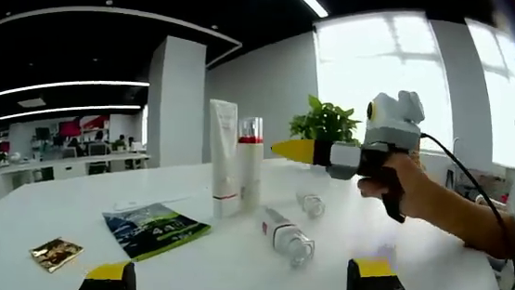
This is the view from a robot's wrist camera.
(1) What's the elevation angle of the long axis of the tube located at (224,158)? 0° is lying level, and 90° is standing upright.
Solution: 86 deg
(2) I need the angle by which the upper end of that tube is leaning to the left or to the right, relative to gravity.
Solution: to the left by 3 deg
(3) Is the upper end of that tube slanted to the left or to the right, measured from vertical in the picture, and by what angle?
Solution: to the left by 3 deg
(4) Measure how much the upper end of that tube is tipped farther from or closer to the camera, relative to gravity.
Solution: farther from the camera by 1 deg
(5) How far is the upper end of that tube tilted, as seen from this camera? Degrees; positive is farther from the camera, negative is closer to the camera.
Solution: -5
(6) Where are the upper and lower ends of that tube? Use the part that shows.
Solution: (221,99) and (227,217)
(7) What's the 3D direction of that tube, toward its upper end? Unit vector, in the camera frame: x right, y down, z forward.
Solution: [-0.03, -1.00, -0.02]
